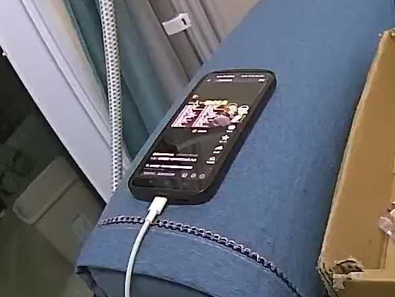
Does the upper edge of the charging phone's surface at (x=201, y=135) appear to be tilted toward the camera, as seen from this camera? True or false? False
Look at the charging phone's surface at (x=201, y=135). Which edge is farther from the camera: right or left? Left
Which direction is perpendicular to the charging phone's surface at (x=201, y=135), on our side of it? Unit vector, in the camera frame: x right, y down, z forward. (-0.30, -0.76, -0.58)
